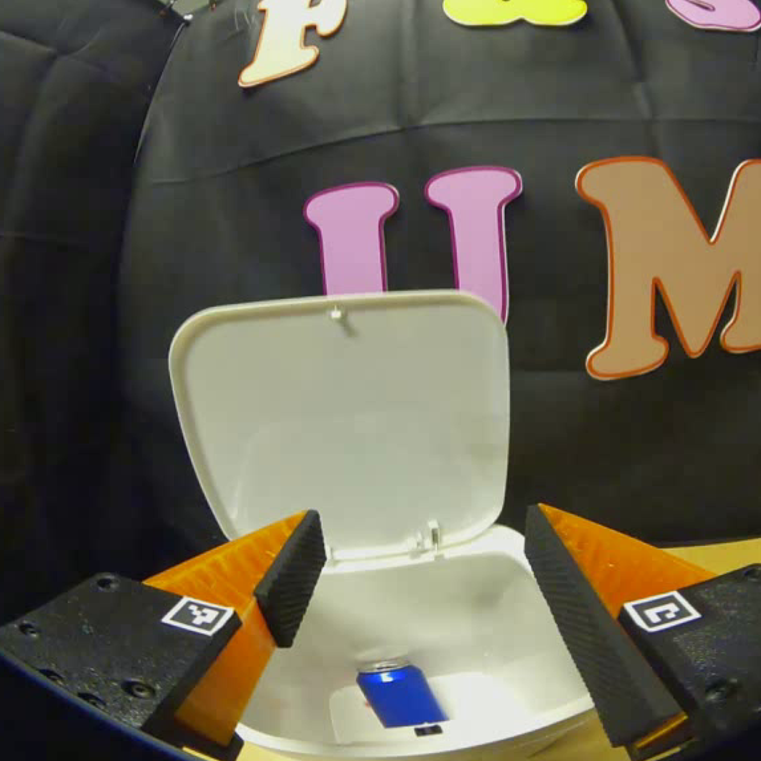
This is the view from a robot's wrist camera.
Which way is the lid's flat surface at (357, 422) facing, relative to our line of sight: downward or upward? downward
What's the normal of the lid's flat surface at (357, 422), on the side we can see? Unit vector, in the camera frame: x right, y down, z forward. [0.16, 0.32, -0.93]
